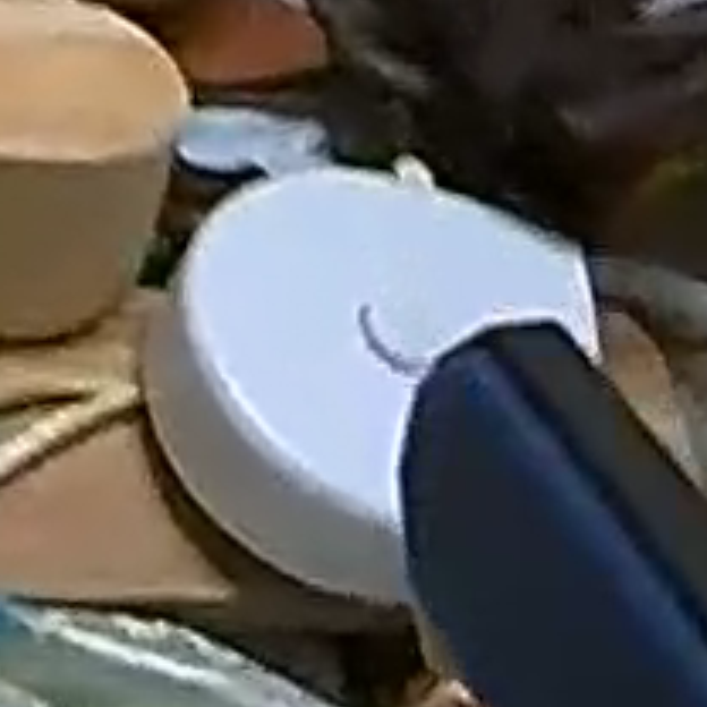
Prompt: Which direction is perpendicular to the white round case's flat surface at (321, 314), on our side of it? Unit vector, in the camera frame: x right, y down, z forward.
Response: [0.40, -0.58, -0.71]

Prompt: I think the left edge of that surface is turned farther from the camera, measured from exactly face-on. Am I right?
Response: No

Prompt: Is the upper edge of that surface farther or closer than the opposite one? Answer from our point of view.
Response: Farther

